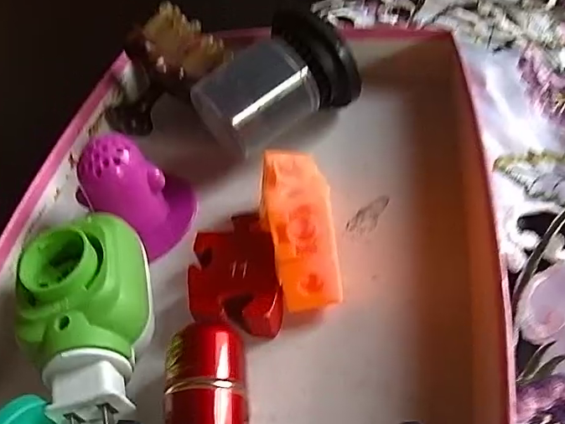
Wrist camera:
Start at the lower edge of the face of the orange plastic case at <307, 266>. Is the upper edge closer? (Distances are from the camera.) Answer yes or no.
yes

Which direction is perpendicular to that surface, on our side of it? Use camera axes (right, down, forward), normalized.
(0.01, 0.34, -0.94)

